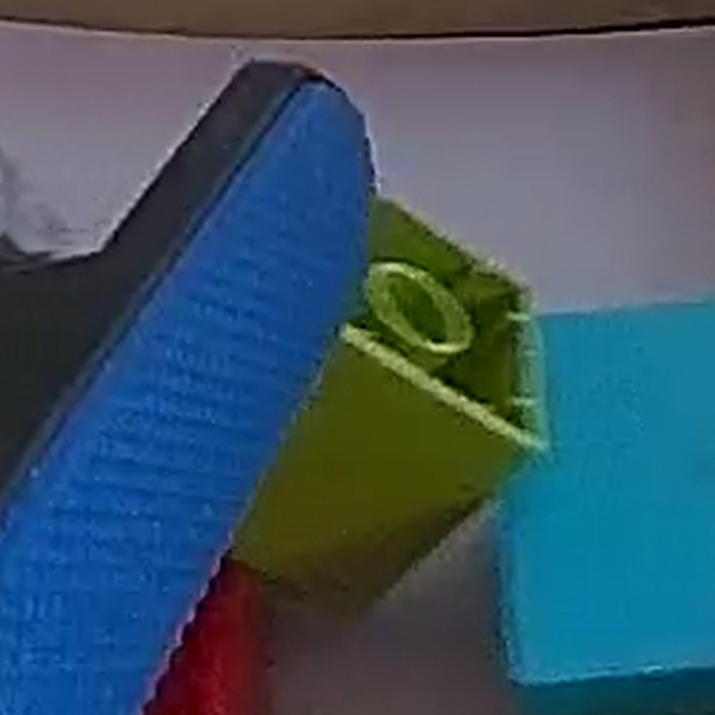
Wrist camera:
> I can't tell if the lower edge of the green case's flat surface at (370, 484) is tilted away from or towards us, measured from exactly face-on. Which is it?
away from us
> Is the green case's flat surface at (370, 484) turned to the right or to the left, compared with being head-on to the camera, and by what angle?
7° to the left
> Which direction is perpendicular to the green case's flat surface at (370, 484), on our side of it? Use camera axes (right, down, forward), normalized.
(-0.10, 0.65, -0.75)
